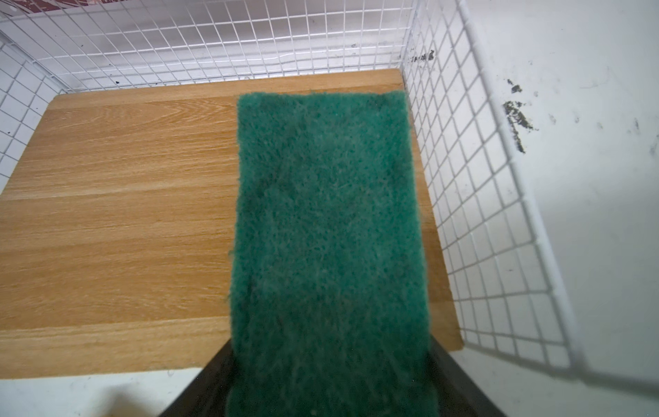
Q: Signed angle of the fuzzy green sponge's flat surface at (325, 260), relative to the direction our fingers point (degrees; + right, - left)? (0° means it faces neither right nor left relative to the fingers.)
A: 0
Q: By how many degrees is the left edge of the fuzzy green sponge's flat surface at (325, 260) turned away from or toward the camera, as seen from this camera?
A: 1 degree away
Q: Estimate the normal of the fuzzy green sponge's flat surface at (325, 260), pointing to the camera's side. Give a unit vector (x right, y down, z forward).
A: [-0.01, -0.23, -0.97]
